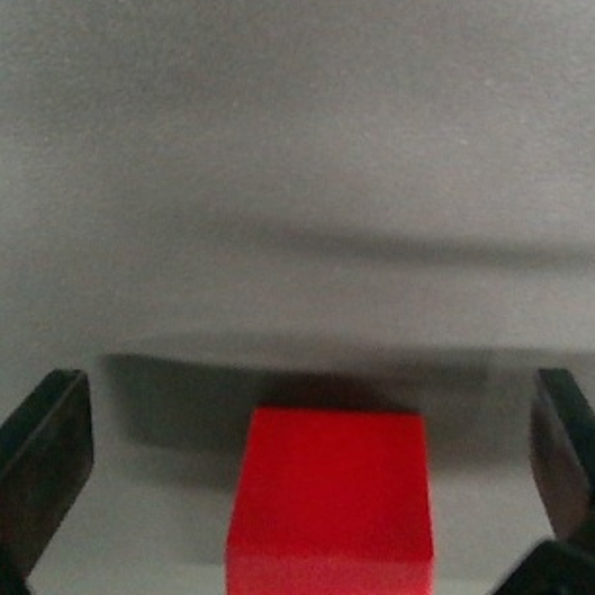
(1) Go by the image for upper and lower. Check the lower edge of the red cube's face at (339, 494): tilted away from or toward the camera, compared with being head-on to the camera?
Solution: toward
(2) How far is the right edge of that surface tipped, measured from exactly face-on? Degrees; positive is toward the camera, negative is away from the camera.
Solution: -4
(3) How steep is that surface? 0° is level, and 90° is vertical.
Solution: 87°
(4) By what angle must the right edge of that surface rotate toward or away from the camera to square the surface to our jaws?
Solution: turn it 4° toward the camera
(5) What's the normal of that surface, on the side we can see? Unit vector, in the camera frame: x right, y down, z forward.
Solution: (0.03, -0.85, -0.53)
